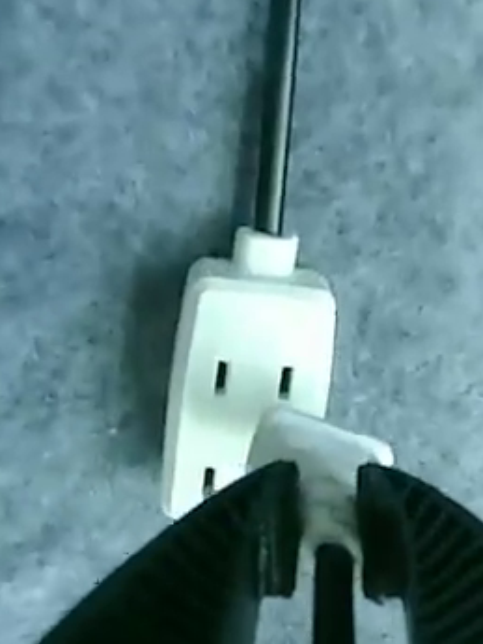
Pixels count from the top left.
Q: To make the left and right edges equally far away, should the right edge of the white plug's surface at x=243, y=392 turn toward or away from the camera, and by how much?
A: 0 degrees.
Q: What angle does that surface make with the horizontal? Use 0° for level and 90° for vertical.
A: 2 degrees.
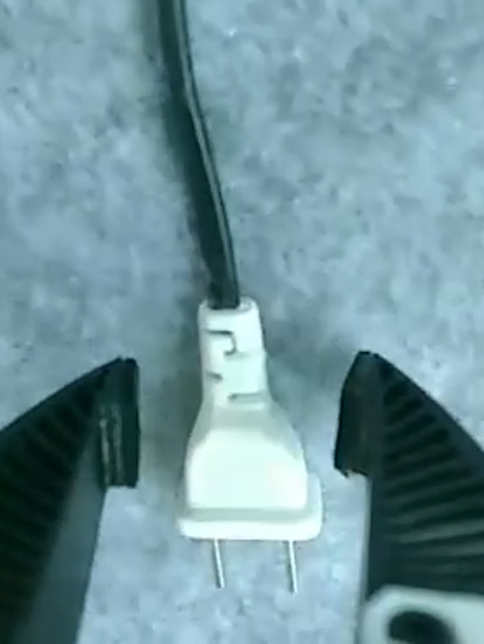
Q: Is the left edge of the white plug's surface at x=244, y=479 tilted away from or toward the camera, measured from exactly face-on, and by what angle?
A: 0 degrees.
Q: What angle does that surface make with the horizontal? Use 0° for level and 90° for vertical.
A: 15 degrees.
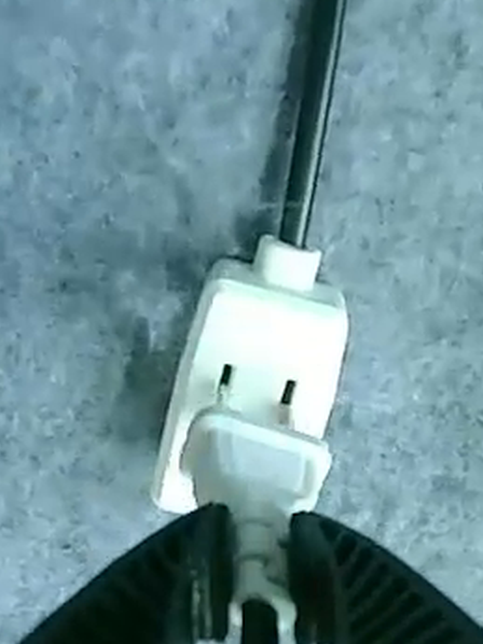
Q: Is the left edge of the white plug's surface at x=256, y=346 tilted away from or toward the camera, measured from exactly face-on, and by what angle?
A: 0 degrees.
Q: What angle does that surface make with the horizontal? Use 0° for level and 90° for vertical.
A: 9 degrees.
